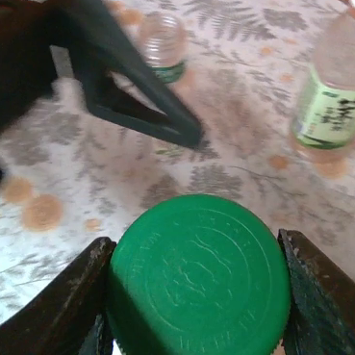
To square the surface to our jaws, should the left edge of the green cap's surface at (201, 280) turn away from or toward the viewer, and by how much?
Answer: 0 deg
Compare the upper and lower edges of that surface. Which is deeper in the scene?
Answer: upper
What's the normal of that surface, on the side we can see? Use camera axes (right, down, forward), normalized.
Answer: x=-0.04, y=-0.48, z=-0.88
